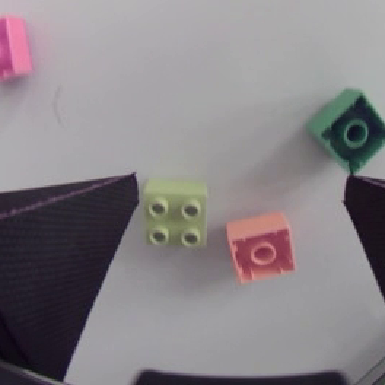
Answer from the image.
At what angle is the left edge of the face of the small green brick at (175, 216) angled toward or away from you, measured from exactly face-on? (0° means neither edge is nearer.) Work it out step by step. Normal (right, down, forward): x=-0.04, y=0.33, z=-0.94
Result: Away by 5°.
